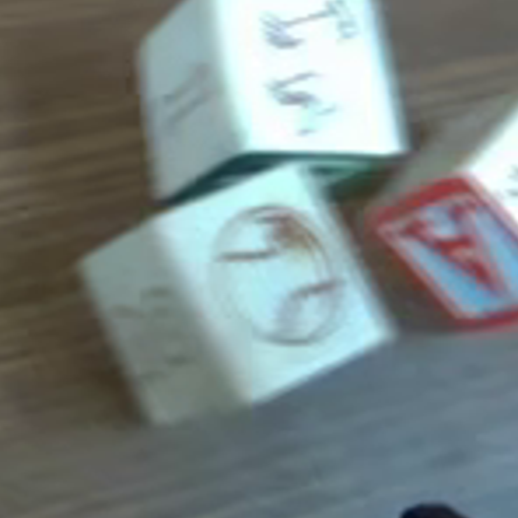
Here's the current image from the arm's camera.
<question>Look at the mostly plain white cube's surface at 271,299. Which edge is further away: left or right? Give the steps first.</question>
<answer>Normal (right, down, forward): x=0.38, y=-0.25, z=-0.89
Result: the right edge</answer>
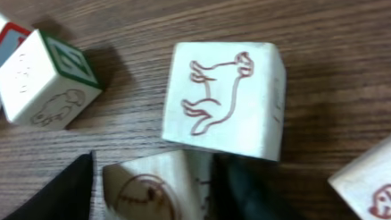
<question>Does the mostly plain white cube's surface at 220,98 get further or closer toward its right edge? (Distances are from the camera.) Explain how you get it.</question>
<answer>Normal (right, down, forward): x=-0.36, y=-0.06, z=-0.93
Result: closer</answer>
